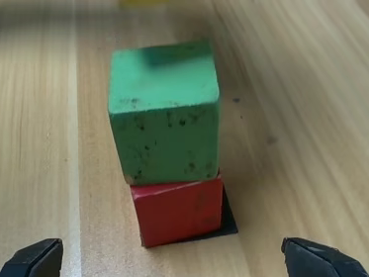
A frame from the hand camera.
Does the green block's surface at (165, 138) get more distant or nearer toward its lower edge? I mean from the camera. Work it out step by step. Normal (right, down, forward): [0.10, 0.66, -0.75]
Result: more distant
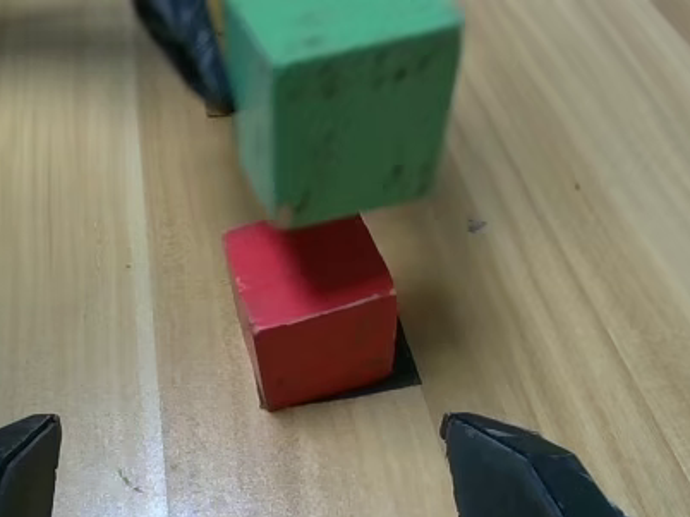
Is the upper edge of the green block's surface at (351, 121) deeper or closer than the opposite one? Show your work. Normal (right, down, forward): [0.31, 0.55, -0.78]
Result: closer
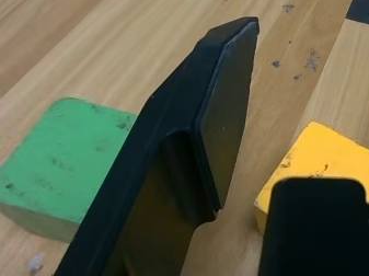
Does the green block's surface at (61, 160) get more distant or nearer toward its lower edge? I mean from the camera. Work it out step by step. Normal (right, down, forward): [-0.18, -0.48, -0.86]
Result: nearer
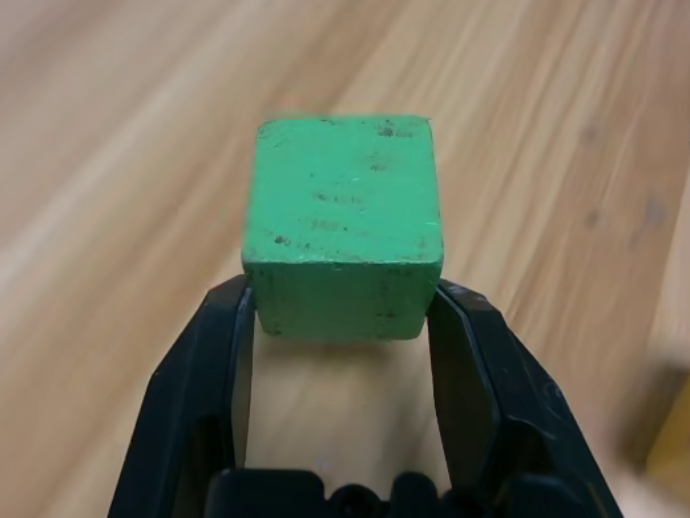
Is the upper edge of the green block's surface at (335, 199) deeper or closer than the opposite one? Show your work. Normal (right, down, forward): [-0.04, -0.50, -0.87]
Result: deeper
